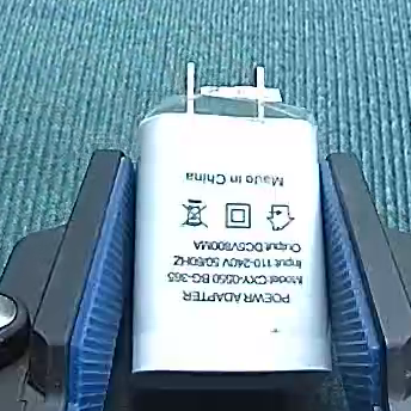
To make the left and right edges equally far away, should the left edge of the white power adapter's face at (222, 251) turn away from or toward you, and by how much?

Turn it away from me by 7 degrees

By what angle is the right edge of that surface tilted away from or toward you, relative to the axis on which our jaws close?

Away by 5 degrees

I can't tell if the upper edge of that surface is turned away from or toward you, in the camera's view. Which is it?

Away

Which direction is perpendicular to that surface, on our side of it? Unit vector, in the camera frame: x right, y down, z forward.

[0.09, -0.35, -0.93]

